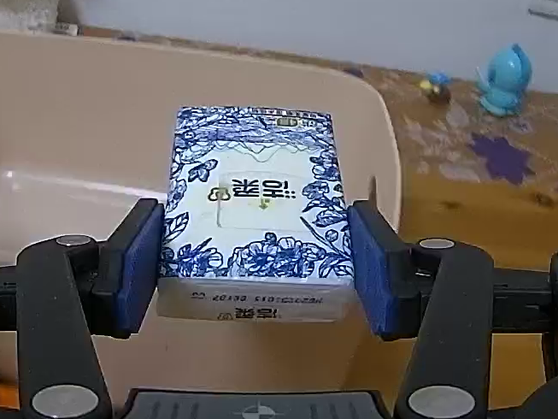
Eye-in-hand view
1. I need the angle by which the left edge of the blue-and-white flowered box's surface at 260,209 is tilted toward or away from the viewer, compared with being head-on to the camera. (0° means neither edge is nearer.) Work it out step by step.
Normal (right, down, forward): x=0.05, y=-0.64, z=-0.76
Result: Toward by 2°.
